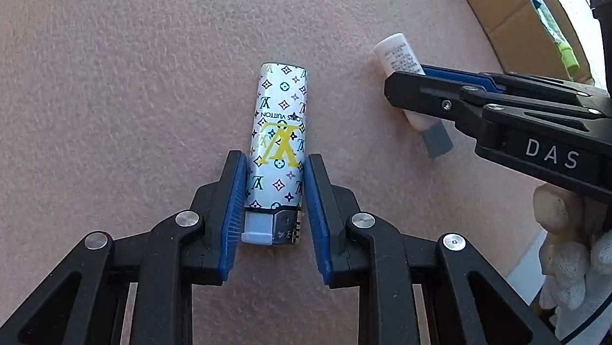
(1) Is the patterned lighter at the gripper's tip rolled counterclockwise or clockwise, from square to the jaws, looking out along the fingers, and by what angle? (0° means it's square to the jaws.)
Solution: CW by 5°.
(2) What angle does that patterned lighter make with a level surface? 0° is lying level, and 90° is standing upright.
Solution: 1°.
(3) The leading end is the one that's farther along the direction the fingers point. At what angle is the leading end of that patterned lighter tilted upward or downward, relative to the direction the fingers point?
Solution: Up by 47°.
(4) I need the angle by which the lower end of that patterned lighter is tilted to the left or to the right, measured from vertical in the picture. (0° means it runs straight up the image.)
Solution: Left by 4°.
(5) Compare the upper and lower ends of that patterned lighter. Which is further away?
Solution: Upper.
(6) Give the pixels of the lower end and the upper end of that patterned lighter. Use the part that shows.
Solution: (271, 245) and (283, 63)
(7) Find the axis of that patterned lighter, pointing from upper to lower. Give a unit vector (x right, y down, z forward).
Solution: (-0.03, 0.98, -0.19)
